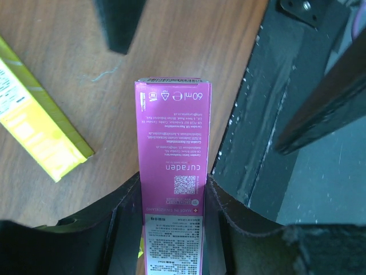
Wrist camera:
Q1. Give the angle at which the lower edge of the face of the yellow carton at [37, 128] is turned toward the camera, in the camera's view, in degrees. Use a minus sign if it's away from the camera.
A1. -3

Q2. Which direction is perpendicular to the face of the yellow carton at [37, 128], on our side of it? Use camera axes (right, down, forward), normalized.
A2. [0.20, 0.08, -0.98]

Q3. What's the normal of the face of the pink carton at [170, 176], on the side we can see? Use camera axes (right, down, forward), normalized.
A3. [-0.01, 0.32, -0.95]

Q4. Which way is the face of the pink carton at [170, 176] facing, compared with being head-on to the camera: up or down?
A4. down

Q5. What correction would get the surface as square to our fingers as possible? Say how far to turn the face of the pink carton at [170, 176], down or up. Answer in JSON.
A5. {"turn": "down", "degrees": 29}

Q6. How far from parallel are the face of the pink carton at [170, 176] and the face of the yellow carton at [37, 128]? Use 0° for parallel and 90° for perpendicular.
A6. 18°

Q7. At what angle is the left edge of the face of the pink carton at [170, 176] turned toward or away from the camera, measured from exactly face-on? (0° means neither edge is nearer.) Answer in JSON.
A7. {"direction": "away", "degrees": 4}

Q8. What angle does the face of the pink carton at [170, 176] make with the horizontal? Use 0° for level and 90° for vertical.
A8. 21°

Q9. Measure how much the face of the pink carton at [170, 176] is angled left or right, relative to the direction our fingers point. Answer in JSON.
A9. {"direction": "none", "degrees": 0}

